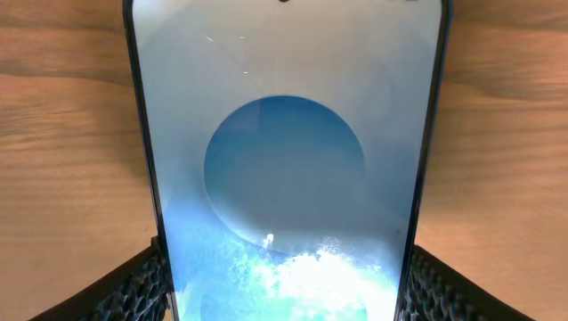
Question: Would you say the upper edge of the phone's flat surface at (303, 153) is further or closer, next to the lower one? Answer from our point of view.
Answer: closer

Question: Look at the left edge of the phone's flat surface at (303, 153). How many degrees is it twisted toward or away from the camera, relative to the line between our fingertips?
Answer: 0 degrees

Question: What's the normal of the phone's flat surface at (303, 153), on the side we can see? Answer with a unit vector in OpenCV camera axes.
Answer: (-0.01, 0.29, -0.96)

